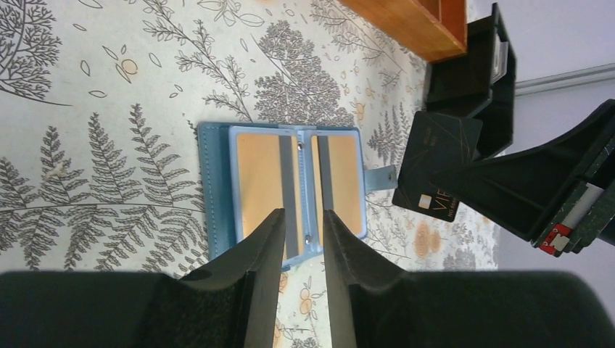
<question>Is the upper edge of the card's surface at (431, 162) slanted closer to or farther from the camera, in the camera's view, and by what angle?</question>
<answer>farther by 4°</answer>
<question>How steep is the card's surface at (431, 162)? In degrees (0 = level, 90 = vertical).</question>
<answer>79°</answer>
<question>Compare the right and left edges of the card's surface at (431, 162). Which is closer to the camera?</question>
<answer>right</answer>
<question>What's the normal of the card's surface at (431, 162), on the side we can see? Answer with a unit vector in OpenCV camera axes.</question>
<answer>(-0.55, -0.04, -0.83)</answer>
